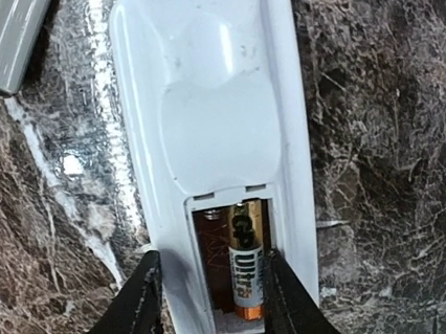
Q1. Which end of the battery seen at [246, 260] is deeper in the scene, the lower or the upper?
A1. Lower.

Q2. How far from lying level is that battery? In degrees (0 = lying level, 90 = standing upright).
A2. 3 degrees.

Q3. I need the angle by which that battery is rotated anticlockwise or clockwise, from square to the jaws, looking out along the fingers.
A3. 3 degrees anticlockwise.

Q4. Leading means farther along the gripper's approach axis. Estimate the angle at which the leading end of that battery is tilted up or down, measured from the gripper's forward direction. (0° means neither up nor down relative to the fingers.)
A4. 68 degrees up.

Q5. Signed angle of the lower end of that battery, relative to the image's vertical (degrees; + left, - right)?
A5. -1

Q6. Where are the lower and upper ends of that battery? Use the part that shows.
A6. [247, 320] and [244, 200]

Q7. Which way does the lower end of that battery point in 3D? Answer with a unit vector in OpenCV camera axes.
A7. x=0.05, y=0.96, z=0.29

